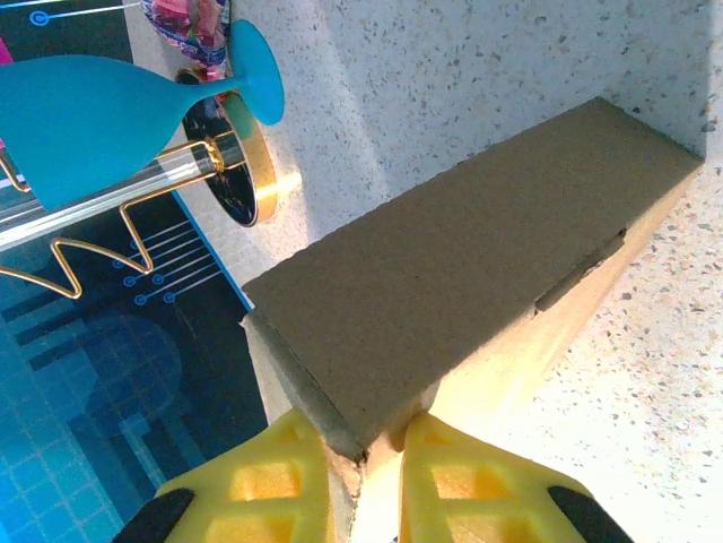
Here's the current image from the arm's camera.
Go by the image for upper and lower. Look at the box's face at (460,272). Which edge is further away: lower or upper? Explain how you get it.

Normal (right, down, forward): x=0.11, y=-0.61, z=-0.79
Result: The upper edge.

